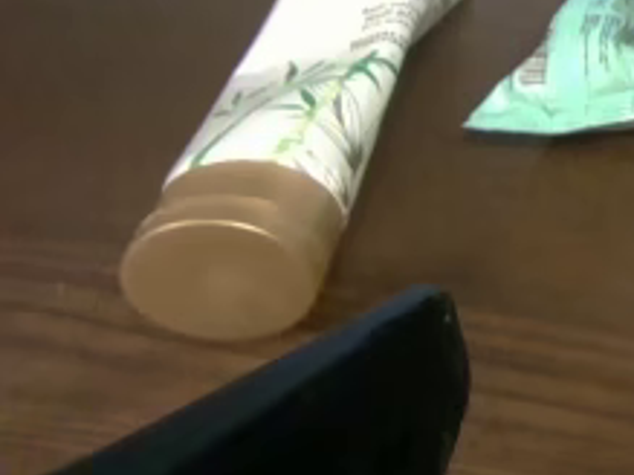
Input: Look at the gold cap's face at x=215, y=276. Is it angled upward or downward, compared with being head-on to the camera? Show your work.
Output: Normal (right, down, forward): (-0.32, 0.65, -0.69)
Result: Downward
